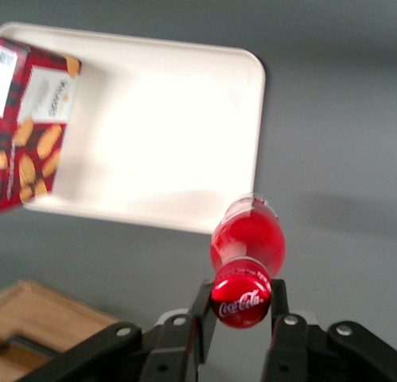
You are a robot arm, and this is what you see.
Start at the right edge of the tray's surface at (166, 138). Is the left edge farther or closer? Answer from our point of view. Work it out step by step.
Normal (right, down, forward): x=-0.24, y=0.24, z=-0.94
Result: farther
